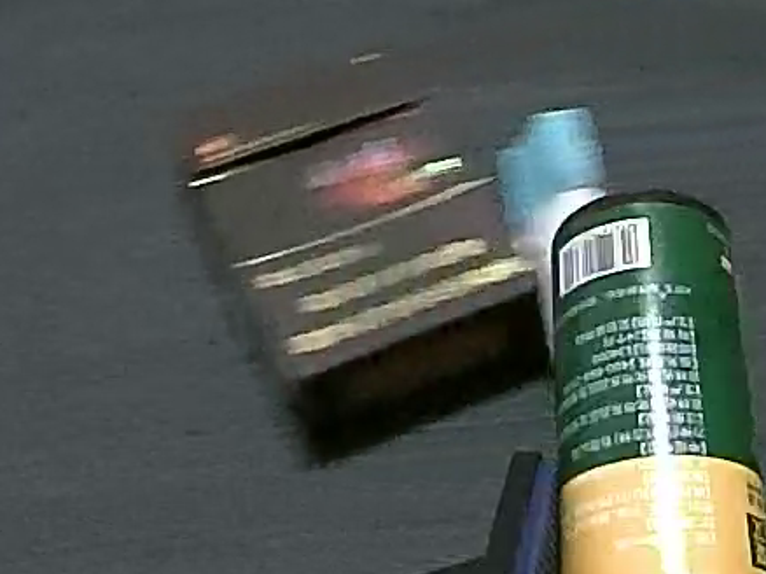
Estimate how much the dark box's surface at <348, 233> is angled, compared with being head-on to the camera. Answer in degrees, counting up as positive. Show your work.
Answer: Normal (right, down, forward): x=-0.09, y=-0.70, z=-0.71
Result: 48
